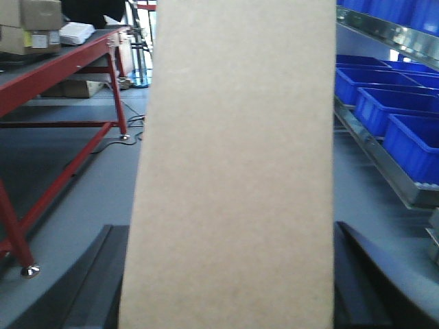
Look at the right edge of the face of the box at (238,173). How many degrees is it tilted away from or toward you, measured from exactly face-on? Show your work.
Normal (right, down, forward): [0.00, -0.12, -0.99]
Result: 3 degrees away from me.
